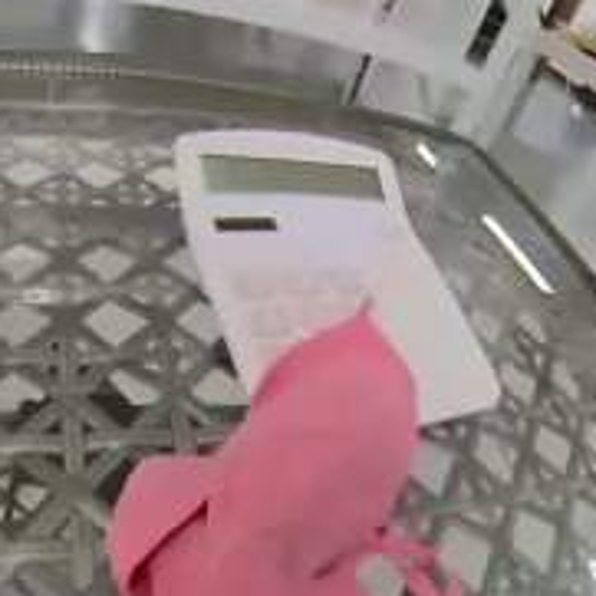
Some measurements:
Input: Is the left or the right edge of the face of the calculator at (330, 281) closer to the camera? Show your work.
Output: Normal (right, down, forward): (0.39, -0.60, -0.70)
Result: the left edge
